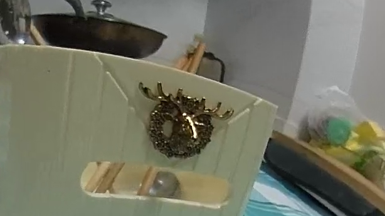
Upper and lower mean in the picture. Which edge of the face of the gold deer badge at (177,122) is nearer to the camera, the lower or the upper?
the upper edge

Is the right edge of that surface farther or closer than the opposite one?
farther

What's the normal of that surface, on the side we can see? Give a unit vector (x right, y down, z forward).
(0.53, 0.19, -0.83)

